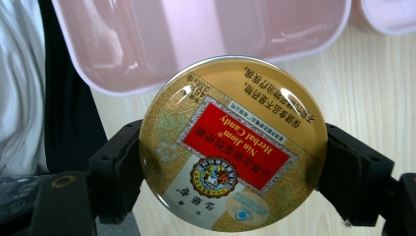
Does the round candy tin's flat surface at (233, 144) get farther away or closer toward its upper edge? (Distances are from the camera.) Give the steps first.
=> Normal (right, down, forward): [-0.01, 0.25, -0.97]
Result: closer
